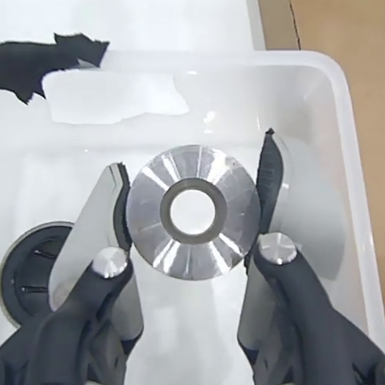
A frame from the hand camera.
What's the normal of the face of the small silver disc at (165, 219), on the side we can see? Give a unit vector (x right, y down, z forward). x=0.04, y=-0.17, z=-0.99
